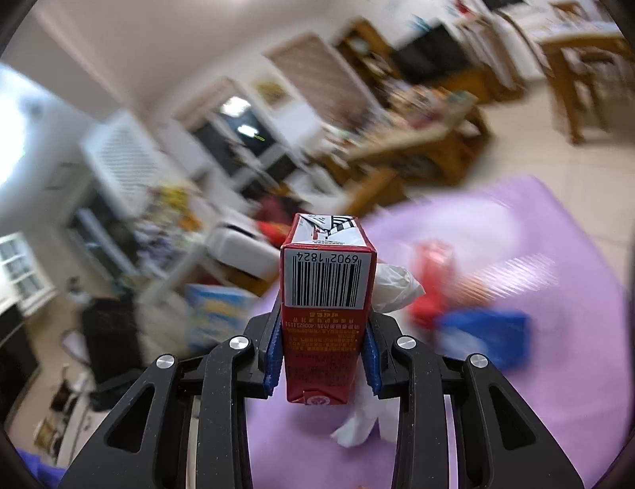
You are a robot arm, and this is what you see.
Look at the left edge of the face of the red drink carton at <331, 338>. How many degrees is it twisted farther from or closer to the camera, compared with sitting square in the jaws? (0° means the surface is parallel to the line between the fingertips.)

4° closer

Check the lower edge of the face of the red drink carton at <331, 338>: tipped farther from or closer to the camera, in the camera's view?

farther

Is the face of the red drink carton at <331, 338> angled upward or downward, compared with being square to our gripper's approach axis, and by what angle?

3° down

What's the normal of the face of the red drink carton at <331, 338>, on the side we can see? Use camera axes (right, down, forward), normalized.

[0.07, 0.33, -0.94]

